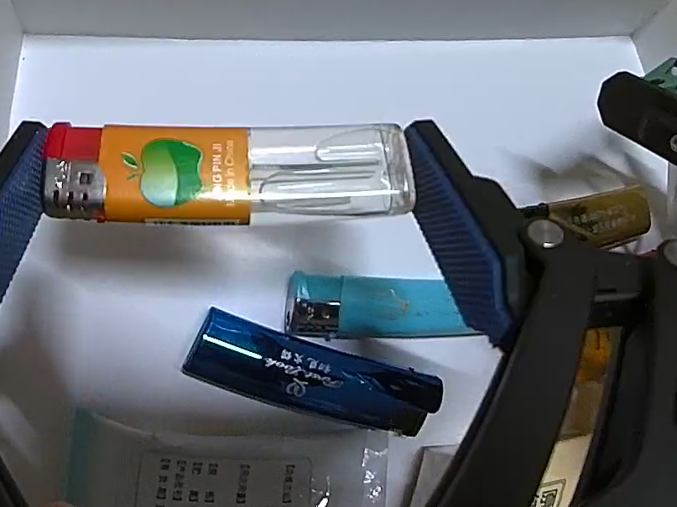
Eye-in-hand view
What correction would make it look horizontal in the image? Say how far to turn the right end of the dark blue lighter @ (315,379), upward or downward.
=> Turn it upward by 16 degrees
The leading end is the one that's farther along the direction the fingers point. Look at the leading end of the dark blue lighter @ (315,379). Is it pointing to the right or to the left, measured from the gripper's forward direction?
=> To the left
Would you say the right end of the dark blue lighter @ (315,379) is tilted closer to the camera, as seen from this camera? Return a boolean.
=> False
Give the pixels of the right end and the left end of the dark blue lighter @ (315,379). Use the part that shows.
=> (438,408) and (196,337)
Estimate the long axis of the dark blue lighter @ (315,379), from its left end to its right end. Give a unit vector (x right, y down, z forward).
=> x=0.90, y=0.36, z=0.24
